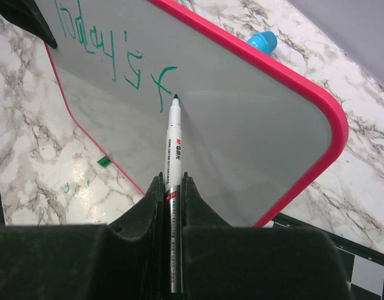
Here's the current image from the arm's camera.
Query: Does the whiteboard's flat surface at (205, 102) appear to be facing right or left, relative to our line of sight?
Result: Left
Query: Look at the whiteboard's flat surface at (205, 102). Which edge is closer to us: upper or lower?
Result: Upper
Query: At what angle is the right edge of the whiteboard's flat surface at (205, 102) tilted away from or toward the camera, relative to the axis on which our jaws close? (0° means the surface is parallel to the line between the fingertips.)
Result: Toward by 45 deg
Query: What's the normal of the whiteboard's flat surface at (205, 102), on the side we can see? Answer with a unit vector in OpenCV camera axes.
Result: [-0.69, 0.52, -0.50]
